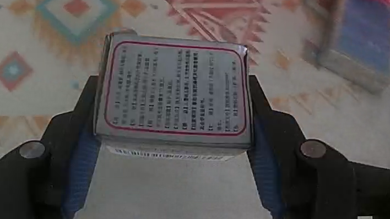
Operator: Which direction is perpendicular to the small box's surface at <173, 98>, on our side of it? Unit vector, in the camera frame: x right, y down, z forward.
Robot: (0.14, -0.33, -0.94)
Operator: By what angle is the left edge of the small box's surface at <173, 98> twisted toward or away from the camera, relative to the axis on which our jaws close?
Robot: toward by 4 deg
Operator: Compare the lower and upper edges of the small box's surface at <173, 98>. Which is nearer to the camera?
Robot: lower
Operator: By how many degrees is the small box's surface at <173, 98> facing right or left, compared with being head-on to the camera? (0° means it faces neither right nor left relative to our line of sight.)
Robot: right by 5 deg
